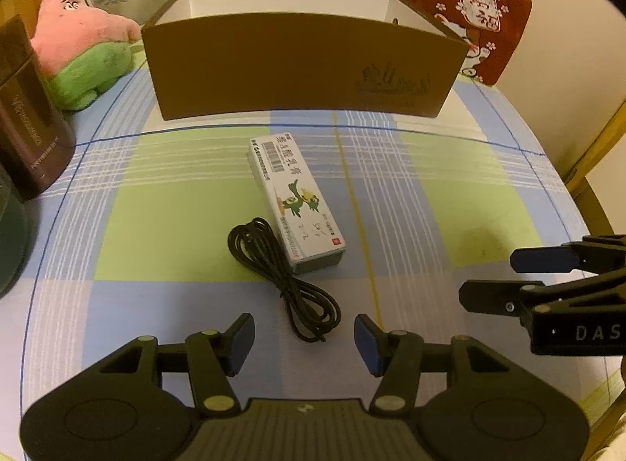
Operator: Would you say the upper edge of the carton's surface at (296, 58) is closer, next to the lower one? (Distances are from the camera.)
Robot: yes
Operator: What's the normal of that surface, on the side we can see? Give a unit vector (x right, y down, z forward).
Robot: (0.15, 0.87, -0.47)
